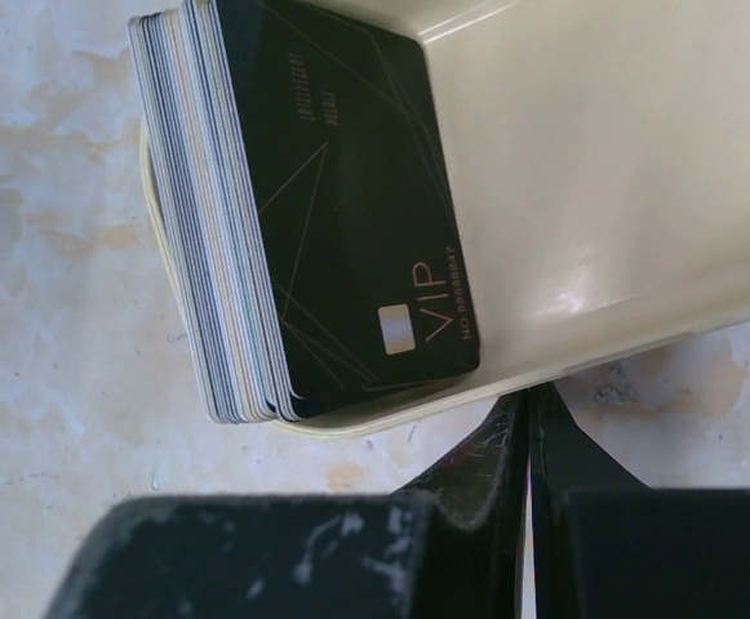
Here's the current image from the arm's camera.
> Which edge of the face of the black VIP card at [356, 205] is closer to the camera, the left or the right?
left
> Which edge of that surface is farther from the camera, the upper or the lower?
upper
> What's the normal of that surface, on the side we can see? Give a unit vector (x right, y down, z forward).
[0.60, -0.17, -0.78]
